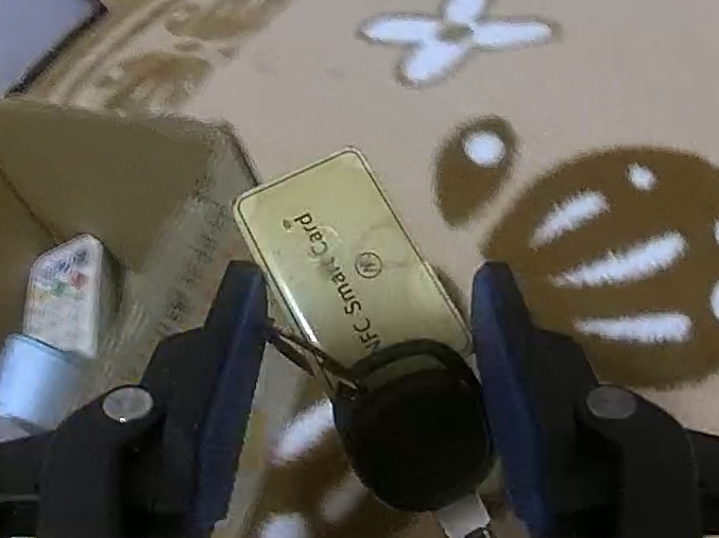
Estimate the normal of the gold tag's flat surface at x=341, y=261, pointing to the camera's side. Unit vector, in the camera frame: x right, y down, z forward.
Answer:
x=-0.04, y=-0.39, z=-0.92
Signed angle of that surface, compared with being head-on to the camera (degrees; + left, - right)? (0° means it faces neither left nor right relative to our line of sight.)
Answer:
4
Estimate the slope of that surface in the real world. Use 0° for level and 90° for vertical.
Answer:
15 deg
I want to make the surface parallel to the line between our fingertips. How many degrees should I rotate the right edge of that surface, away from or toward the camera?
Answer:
Turn it 2 deg away from the camera
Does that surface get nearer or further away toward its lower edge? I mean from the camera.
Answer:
Nearer
